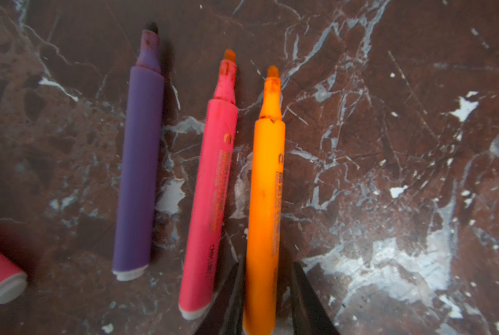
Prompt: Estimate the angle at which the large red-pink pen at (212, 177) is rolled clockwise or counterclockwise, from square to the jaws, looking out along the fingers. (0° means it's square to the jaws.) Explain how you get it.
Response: Ends: upper (232, 50); lower (190, 319)
Axis, lower to upper (right, down, forward): [0.16, -0.99, 0.00]
Fingers: [0.07, -0.45, 0.89]
Result: 11 degrees clockwise.

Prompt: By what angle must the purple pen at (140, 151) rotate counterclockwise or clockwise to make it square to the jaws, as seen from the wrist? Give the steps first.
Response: Ends: upper (151, 21); lower (130, 280)
Axis, lower to upper (right, down, forward): [0.08, -1.00, 0.00]
Fingers: [0.07, -0.45, 0.89]
Result: Turn it 5 degrees counterclockwise.

